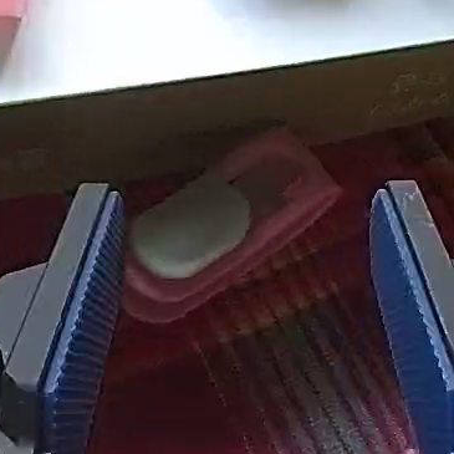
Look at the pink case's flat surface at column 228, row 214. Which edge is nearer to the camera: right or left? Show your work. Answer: Normal (right, down, forward): (0.17, -0.33, -0.93)
Result: Left
